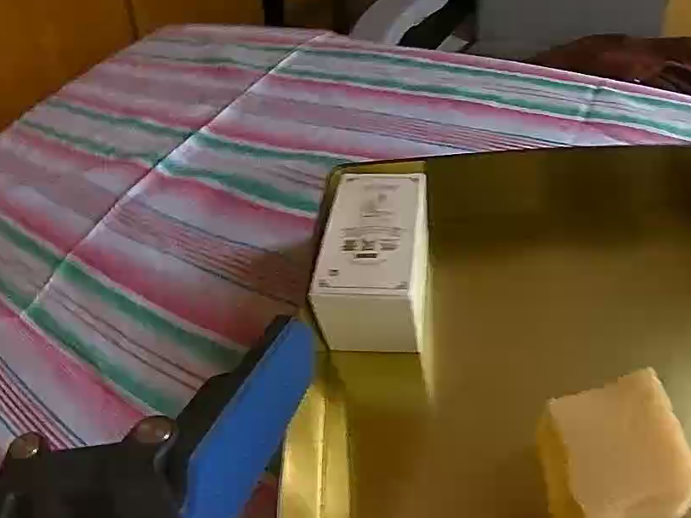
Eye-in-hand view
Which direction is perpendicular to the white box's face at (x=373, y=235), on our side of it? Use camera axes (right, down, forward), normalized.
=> [-0.16, -0.69, -0.71]
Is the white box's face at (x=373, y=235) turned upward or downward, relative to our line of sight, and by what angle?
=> 46 deg upward
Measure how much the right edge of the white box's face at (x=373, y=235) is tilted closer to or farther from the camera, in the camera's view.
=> 10 deg closer to the camera
